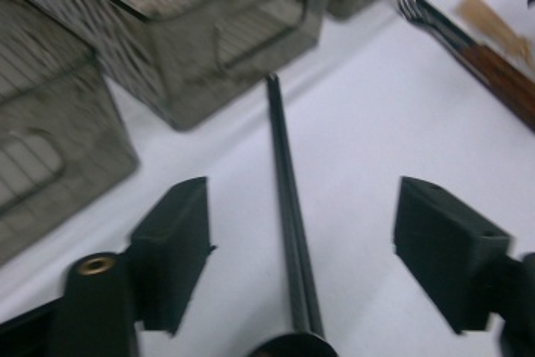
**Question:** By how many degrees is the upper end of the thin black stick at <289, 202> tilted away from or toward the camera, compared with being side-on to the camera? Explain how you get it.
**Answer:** Ends: upper <271, 74>; lower <308, 337>
Axis, lower to upper (right, down, forward): x=-0.09, y=-0.84, z=0.54
Result: away by 33°

